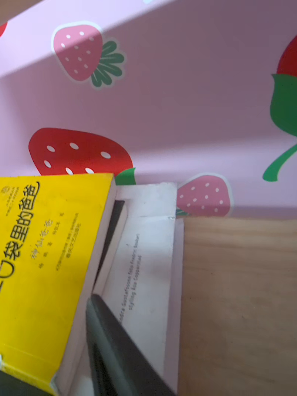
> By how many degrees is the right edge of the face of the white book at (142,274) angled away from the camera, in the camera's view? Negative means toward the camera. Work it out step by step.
Normal (right, down, forward): [-0.11, -0.77, -0.63]
Result: -7
